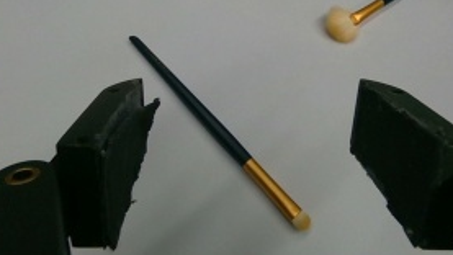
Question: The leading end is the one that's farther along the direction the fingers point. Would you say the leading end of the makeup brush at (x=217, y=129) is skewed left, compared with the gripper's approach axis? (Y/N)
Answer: Y

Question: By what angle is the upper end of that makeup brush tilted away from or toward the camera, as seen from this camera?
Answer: Away by 20°.

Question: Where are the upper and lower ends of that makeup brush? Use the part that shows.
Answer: (x=131, y=36) and (x=307, y=228)

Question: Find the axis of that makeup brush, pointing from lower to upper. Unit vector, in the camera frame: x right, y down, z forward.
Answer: (-0.65, -0.70, 0.30)

